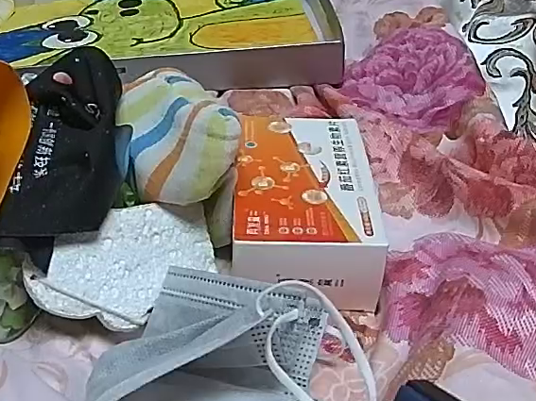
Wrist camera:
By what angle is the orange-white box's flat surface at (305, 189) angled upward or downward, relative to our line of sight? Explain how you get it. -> Normal (right, down, forward): x=0.05, y=-0.82, z=-0.58
Result: 56 deg upward
